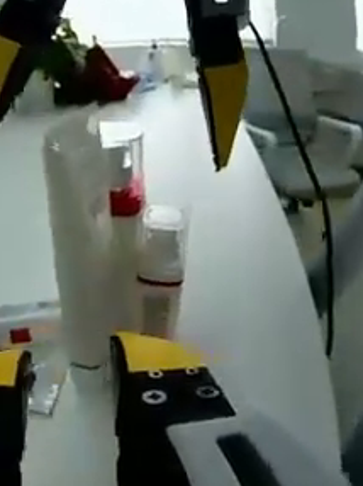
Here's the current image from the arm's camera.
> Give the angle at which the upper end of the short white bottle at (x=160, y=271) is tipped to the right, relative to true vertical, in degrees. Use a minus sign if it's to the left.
-1
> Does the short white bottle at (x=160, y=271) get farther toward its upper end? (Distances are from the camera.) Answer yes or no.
No.
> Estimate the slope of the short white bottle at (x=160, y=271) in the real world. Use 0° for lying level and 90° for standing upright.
87 deg.
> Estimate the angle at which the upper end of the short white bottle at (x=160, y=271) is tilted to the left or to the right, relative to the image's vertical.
Right by 3 deg.
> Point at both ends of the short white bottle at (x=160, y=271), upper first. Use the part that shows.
(x=162, y=206) and (x=156, y=337)
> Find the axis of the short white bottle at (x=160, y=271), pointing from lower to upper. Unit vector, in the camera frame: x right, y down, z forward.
x=0.04, y=-0.86, z=-0.51
